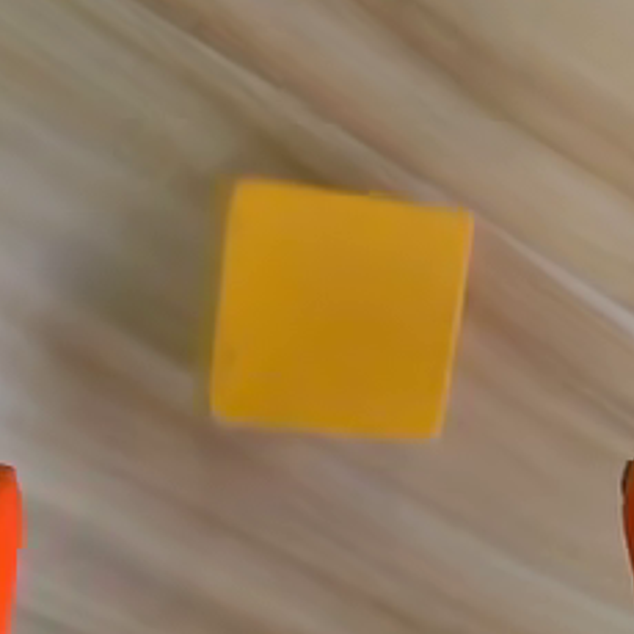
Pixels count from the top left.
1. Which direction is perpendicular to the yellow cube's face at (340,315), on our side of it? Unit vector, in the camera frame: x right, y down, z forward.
[0.18, 0.16, -0.97]
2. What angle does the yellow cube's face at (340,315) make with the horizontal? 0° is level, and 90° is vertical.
1 deg
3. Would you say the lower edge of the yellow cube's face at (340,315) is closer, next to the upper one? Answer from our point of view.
no
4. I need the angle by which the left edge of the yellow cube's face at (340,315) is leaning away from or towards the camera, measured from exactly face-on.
towards by 12 deg
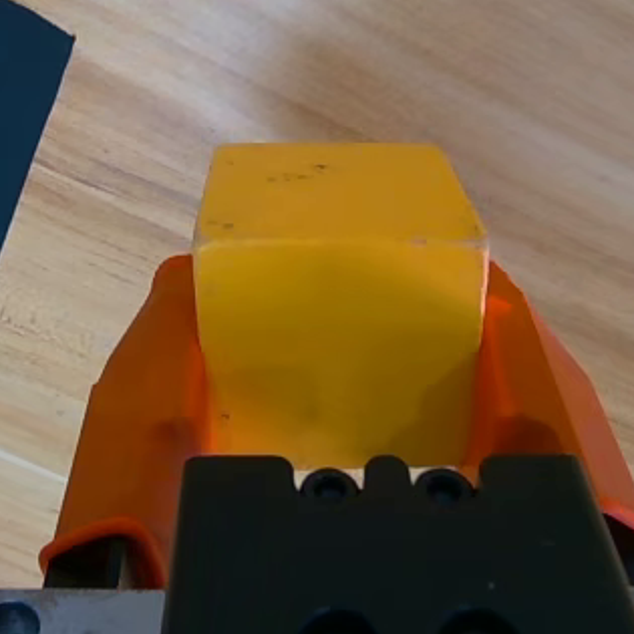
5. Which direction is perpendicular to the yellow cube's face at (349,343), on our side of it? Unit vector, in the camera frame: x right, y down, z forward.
[0.01, 0.51, -0.86]
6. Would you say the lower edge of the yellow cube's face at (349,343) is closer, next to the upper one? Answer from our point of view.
no
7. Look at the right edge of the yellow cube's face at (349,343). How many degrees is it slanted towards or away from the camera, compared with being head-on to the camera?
away by 3 deg
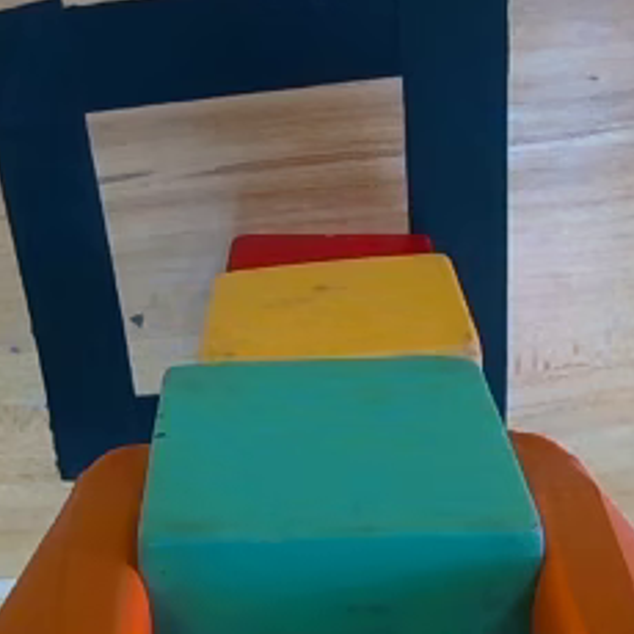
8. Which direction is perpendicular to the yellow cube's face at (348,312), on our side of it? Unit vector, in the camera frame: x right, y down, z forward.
[-0.10, -0.89, -0.45]
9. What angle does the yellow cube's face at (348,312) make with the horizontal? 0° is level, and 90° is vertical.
86 deg
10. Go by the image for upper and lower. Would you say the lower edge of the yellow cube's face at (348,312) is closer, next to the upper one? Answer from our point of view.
yes
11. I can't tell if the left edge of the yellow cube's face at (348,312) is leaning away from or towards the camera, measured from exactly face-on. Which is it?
away
